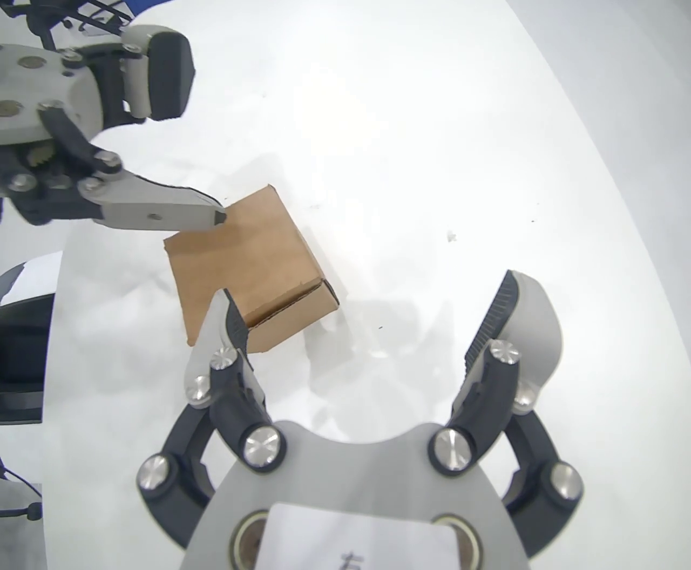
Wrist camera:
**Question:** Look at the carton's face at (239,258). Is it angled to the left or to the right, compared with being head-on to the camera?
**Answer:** left

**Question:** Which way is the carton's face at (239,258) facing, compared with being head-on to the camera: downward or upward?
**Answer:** up

